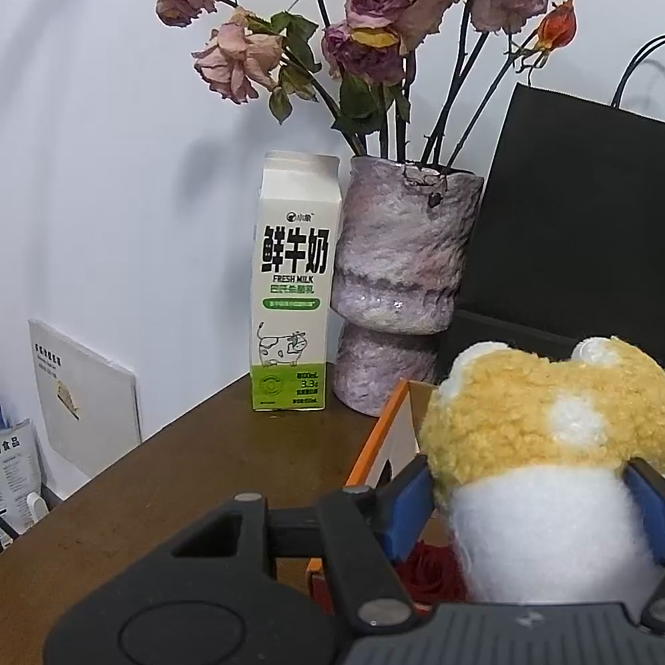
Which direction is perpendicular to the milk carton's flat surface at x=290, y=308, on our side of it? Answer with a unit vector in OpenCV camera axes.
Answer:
x=0.16, y=0.35, z=-0.92
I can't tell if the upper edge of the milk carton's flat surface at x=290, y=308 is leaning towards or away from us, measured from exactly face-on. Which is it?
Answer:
towards
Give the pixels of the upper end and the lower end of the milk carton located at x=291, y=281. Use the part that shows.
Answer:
x=307, y=153 and x=286, y=410
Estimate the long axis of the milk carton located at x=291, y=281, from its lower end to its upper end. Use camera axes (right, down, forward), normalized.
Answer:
x=0.08, y=-0.94, z=-0.32
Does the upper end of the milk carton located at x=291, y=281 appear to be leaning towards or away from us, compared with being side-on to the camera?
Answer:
towards
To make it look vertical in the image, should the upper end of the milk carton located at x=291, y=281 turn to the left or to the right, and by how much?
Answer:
turn it 5° left
